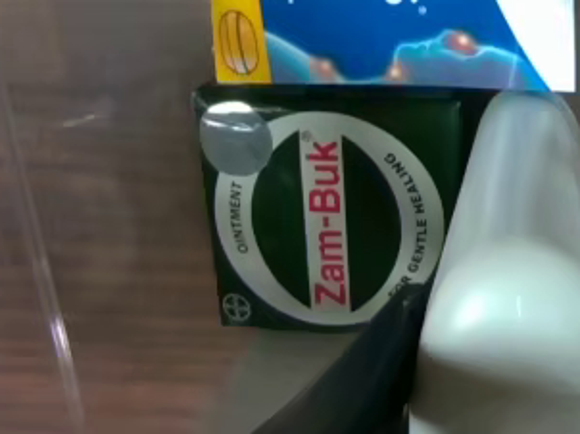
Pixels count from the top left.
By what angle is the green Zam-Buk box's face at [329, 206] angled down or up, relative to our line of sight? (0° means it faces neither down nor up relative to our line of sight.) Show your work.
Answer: Normal (right, down, forward): x=-0.33, y=0.44, z=-0.83
Result: 27° down
